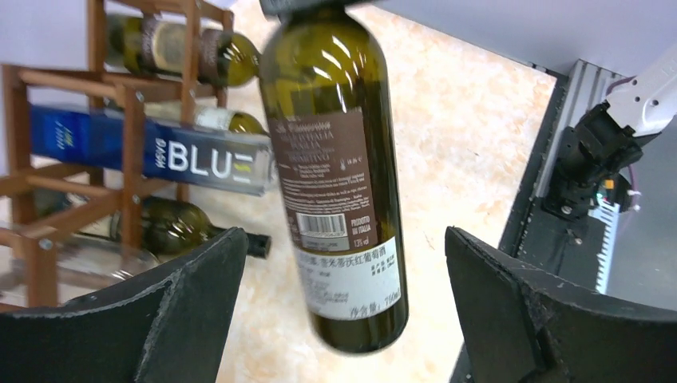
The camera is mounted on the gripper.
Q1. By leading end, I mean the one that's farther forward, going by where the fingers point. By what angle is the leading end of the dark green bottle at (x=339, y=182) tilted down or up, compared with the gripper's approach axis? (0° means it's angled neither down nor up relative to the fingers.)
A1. Up by 55°.

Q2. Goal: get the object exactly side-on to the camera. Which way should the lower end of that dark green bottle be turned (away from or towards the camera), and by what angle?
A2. Turn it towards the camera by 17°.

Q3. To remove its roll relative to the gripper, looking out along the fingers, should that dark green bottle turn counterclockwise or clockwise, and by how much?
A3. Turn it clockwise by 10°.

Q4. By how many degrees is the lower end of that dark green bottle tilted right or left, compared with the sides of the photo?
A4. Right by 8°.

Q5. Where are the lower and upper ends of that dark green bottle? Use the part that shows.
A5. (x=364, y=353) and (x=313, y=7)

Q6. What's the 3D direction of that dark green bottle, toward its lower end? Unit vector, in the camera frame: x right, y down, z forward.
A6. x=0.14, y=0.96, z=0.25

